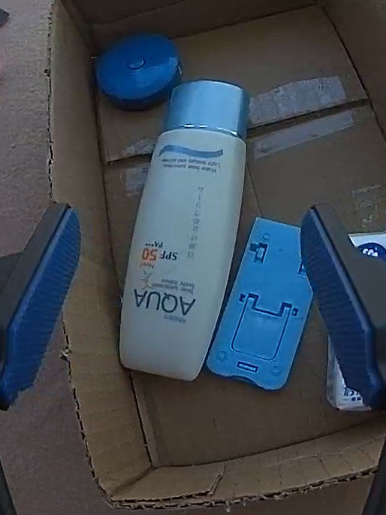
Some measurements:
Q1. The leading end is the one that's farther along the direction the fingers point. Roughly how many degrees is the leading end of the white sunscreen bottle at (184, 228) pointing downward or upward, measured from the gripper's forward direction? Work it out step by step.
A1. Ends: upper (215, 81); lower (152, 374)
Axis, lower to upper (right, down, forward): x=0.20, y=-0.97, z=0.16
Fingers: x=-0.01, y=-0.58, z=0.82
Result: 46 deg up.

